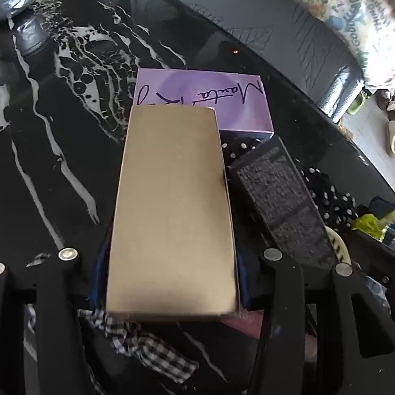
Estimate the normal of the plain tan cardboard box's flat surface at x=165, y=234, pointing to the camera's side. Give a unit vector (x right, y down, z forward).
(0.15, -0.53, -0.83)

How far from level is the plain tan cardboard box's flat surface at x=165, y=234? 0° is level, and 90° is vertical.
16°.

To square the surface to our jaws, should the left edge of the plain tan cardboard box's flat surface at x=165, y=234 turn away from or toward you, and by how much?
Turn it away from me by 2°.

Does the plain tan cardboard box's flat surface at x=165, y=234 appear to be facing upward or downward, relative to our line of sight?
Up.

